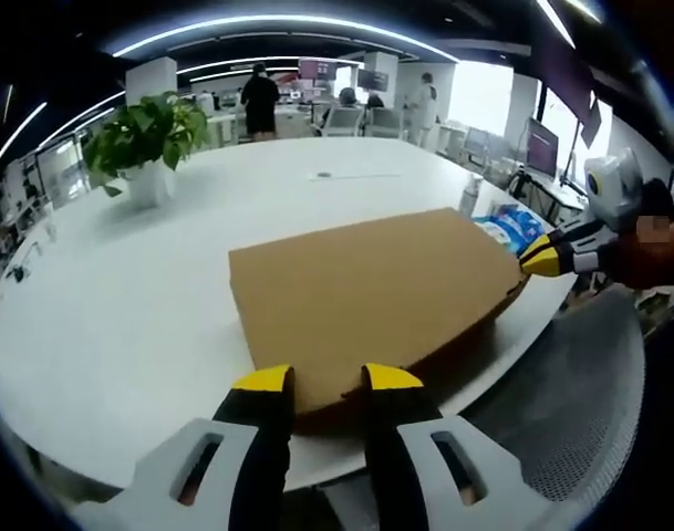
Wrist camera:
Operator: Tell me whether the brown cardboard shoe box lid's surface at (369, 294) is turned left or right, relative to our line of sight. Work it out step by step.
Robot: Normal (right, down, forward): x=0.08, y=-0.74, z=-0.67
Result: Right
